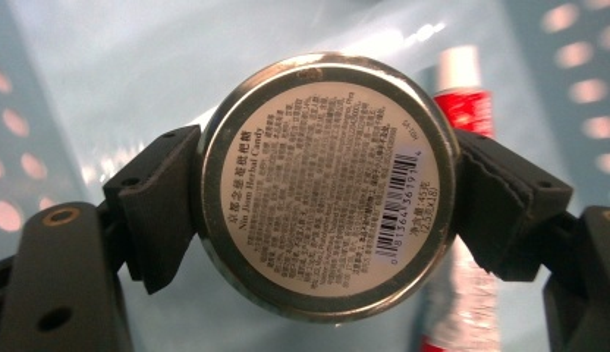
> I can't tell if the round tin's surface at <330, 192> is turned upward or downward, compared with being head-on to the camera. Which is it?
downward
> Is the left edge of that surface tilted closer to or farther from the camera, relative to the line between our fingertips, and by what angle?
0 deg
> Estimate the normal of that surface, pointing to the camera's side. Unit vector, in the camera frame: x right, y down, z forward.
x=0.03, y=0.14, z=-0.99
